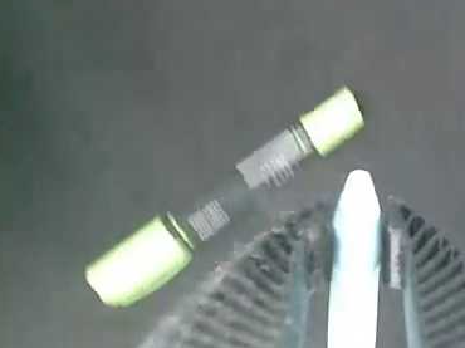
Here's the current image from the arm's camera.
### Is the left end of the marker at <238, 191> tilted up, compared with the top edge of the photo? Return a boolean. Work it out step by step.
Ends: left <101, 299>; right <356, 98>
Result: false

